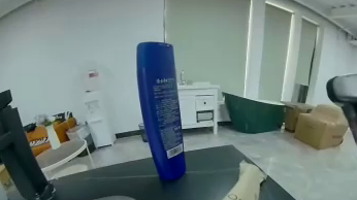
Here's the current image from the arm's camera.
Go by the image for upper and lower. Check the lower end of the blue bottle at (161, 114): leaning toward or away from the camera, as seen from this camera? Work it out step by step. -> Ends: lower (173, 179); upper (153, 41)
Axis, upper to lower (right, down, forward): x=0.09, y=0.99, z=0.11
Result: away
